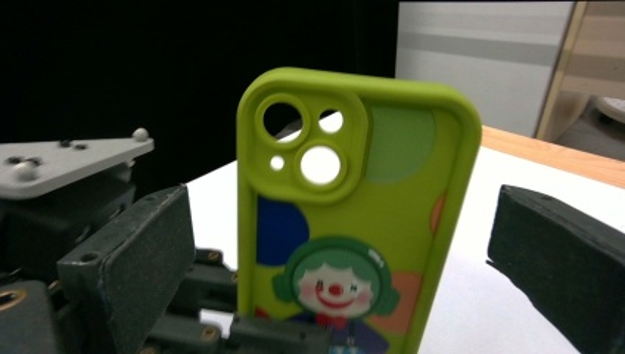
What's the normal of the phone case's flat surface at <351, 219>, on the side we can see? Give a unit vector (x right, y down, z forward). x=-0.08, y=0.37, z=-0.93
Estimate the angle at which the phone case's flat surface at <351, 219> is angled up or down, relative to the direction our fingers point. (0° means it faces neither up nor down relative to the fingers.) Down by 4 deg
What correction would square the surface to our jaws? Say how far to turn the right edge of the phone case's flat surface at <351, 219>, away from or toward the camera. Turn it away from the camera by 5 deg
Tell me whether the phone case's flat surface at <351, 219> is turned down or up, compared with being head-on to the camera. Down
